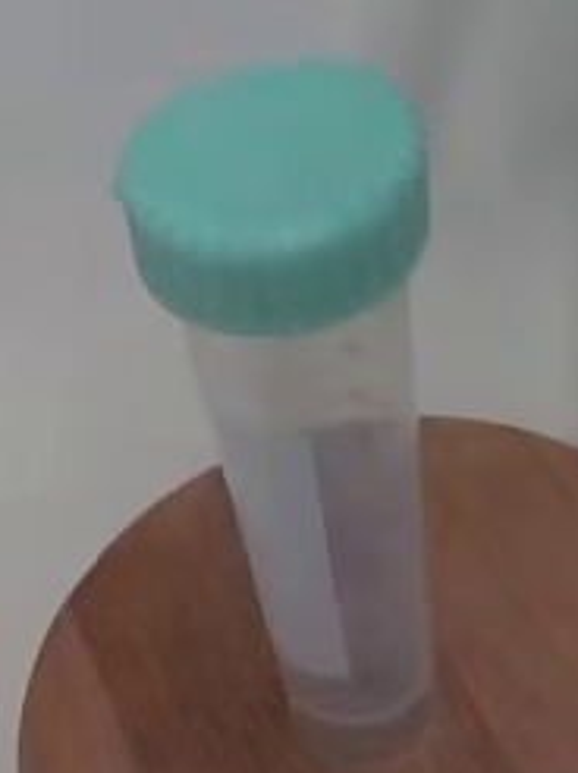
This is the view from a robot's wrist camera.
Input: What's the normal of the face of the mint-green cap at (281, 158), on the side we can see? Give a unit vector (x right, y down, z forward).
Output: [-0.13, -0.70, -0.70]
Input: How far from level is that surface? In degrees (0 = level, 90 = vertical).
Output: 2 degrees.
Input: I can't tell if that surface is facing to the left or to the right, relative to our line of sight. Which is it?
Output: Left.
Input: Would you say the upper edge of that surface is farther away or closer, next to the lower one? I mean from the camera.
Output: Farther away.
